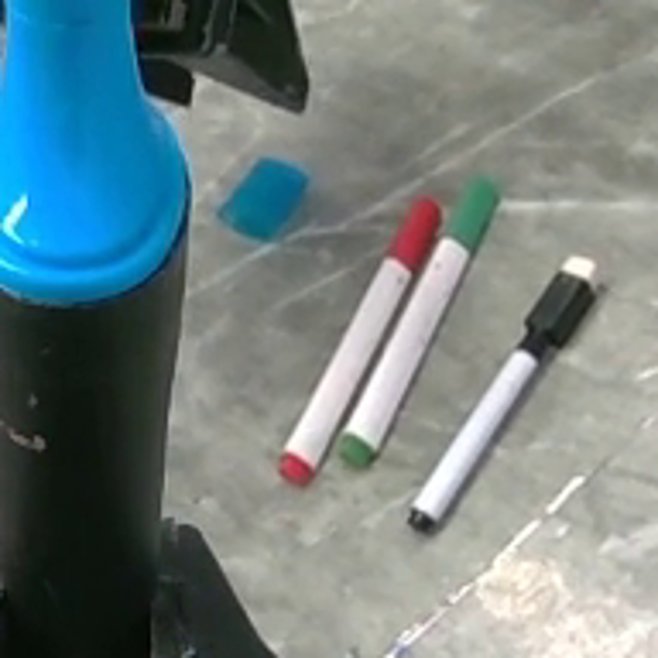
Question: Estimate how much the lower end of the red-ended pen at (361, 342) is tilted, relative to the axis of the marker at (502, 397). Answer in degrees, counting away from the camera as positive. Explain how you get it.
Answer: Ends: lower (289, 481); upper (434, 200)
Axis, upper to lower (right, down, forward): [-0.43, 0.81, -0.40]
Other ends: lower (413, 527); upper (593, 263)
Other axis, upper to lower: [-0.56, 0.78, -0.29]
Result: -6

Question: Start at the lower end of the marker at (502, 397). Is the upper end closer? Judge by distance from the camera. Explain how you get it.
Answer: Ends: upper (593, 263); lower (413, 527)
Axis, lower to upper (right, down, forward): [0.56, -0.78, 0.29]
Result: No

